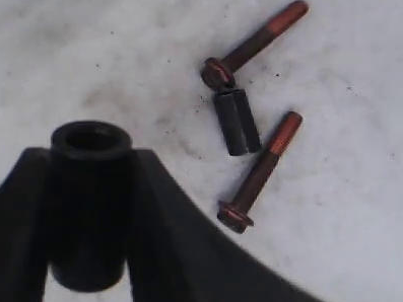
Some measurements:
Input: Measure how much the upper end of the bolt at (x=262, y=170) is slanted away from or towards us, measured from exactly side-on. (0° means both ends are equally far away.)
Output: away by 11 degrees
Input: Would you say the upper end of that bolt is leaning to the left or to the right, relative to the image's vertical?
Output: right
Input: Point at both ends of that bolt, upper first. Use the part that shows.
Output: (x=296, y=113) and (x=228, y=227)
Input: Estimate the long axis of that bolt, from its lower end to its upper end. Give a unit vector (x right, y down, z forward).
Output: (0.53, -0.83, 0.16)
